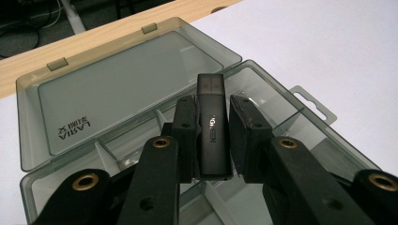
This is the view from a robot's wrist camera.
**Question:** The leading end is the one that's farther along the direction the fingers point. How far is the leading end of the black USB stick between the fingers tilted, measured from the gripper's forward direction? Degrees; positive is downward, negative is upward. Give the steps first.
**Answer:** Ends: upper x=209, y=73; lower x=216, y=179
Axis, lower to upper (right, down, forward): x=-0.03, y=-0.87, z=0.48
Fingers: x=0.00, y=-0.30, z=0.95
Result: -43

